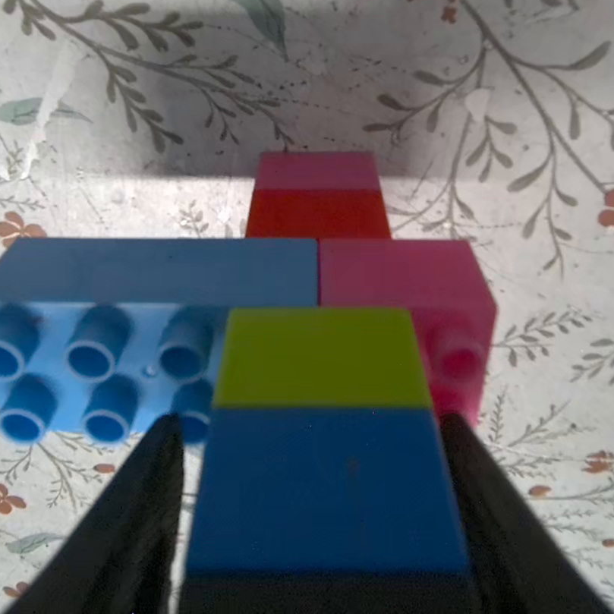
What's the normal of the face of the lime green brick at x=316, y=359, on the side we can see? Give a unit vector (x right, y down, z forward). [0.03, -0.73, -0.69]
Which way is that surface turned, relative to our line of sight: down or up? Up.
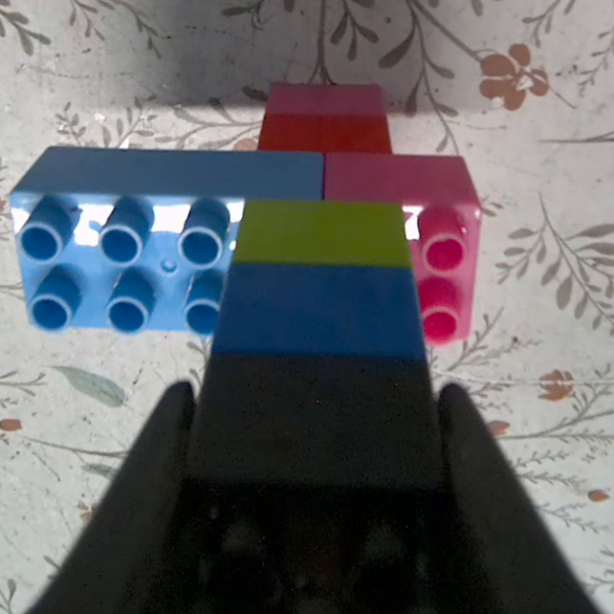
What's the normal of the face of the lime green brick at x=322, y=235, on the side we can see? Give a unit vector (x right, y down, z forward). [0.02, -0.77, -0.64]
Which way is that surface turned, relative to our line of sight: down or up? Up.
